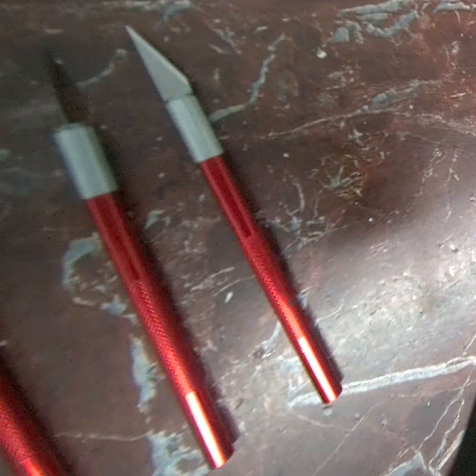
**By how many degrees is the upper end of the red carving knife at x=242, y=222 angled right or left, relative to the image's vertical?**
27 deg left

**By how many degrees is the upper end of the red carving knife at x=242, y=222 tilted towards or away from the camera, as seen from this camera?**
8 deg towards

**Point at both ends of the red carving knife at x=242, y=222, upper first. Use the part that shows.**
x=141, y=24 and x=334, y=400

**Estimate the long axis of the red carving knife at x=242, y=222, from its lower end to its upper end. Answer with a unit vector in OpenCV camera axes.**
(-0.45, -0.88, -0.14)

